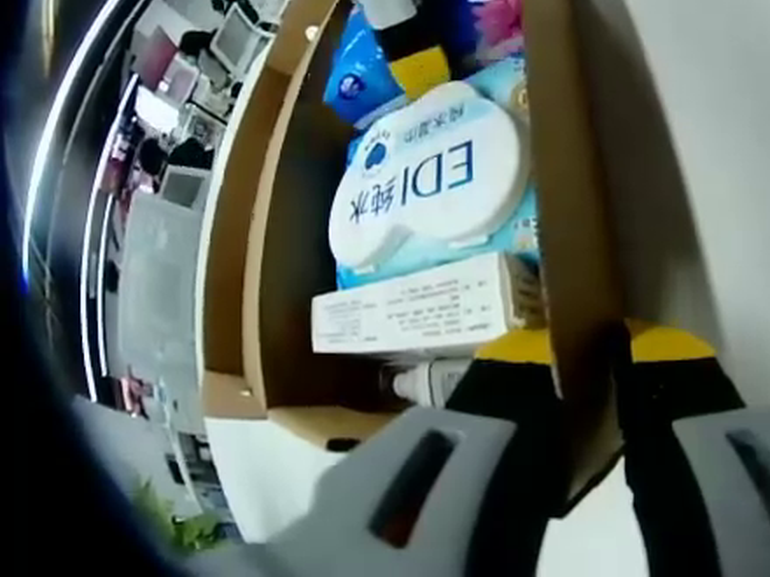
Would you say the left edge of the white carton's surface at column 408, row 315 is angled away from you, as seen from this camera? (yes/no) Yes
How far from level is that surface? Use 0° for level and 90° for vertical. 1°
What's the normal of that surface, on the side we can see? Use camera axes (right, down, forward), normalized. (-0.77, -0.12, -0.63)
